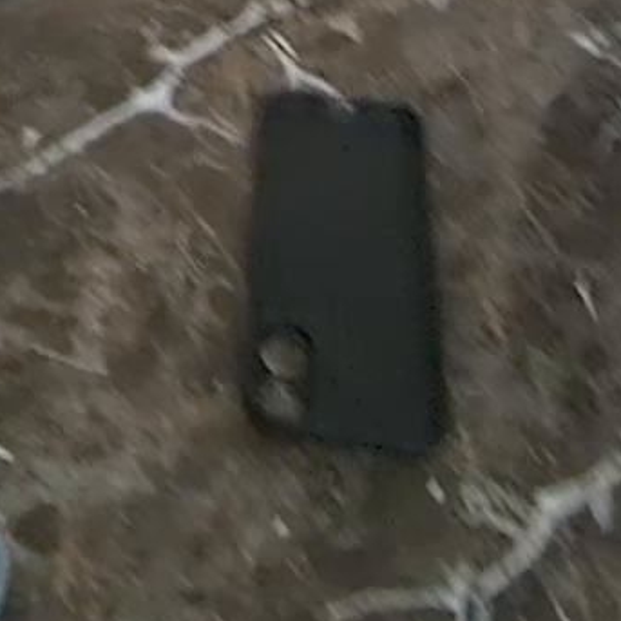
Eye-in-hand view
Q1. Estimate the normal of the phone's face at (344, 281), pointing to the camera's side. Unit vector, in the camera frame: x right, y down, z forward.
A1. x=0.09, y=-0.58, z=-0.81

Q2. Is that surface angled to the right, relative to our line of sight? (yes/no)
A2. yes

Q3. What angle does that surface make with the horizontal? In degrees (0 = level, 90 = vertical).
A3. 0°

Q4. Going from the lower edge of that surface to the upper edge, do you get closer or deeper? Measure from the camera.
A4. deeper

